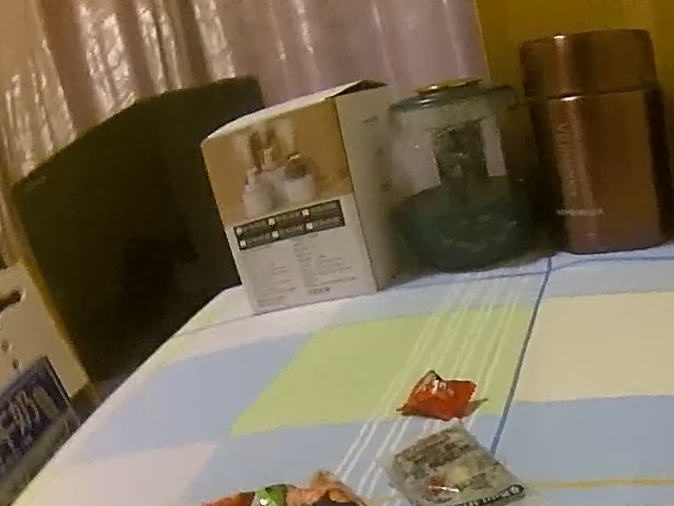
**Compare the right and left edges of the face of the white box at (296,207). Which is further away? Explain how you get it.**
Normal (right, down, forward): (-0.39, 0.31, -0.87)
Result: the left edge

